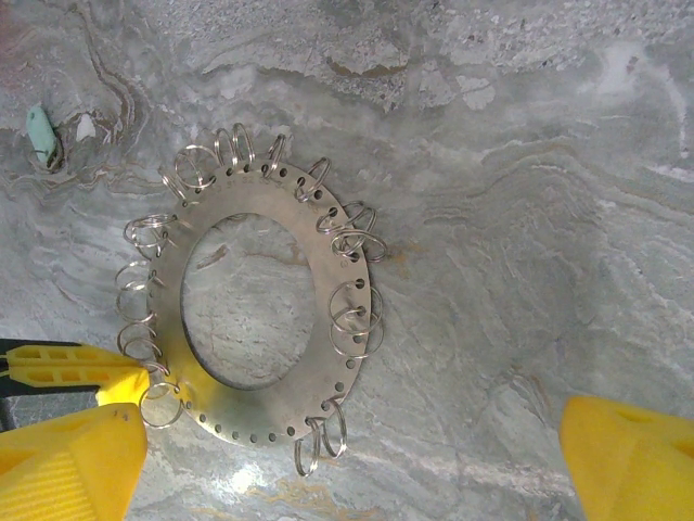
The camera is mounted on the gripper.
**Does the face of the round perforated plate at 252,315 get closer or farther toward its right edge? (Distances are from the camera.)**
closer

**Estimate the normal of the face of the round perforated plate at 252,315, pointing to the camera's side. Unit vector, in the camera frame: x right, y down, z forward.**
(-0.47, -0.04, -0.88)

